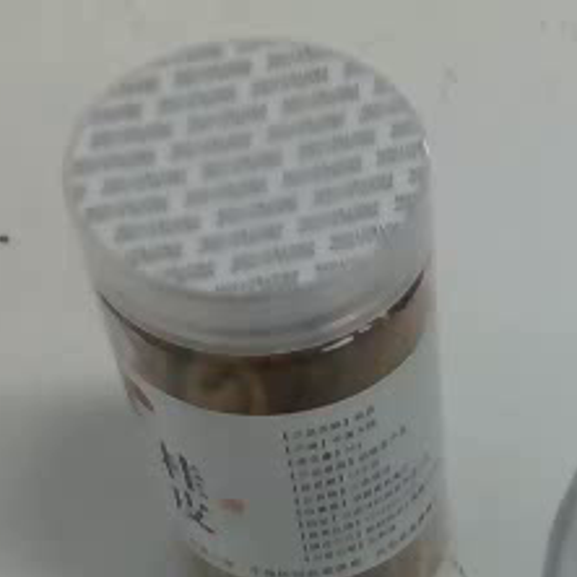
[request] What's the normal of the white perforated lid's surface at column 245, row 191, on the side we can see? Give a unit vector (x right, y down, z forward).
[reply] x=-0.10, y=-0.66, z=-0.74
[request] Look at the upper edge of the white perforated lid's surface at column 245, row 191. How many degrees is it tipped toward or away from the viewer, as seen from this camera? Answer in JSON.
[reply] {"direction": "away", "degrees": 45}
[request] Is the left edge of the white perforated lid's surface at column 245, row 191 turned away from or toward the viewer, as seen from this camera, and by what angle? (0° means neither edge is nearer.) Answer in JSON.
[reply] {"direction": "away", "degrees": 9}
